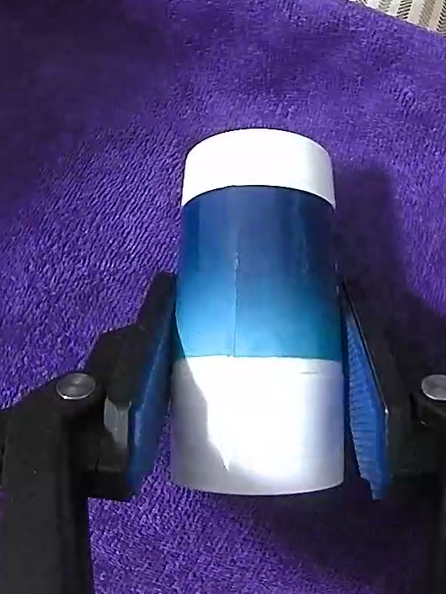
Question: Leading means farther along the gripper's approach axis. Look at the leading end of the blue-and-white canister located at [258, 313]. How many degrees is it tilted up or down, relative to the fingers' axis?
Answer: 46° up

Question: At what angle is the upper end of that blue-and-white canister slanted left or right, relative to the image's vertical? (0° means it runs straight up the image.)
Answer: 2° left

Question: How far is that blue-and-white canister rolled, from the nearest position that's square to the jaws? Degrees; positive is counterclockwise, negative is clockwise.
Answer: 2

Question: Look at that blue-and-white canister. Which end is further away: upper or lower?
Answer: Upper

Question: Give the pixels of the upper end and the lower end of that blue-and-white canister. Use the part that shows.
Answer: [252, 129] and [264, 494]

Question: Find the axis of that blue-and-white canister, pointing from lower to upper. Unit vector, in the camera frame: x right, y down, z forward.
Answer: x=0.00, y=-0.97, z=0.24

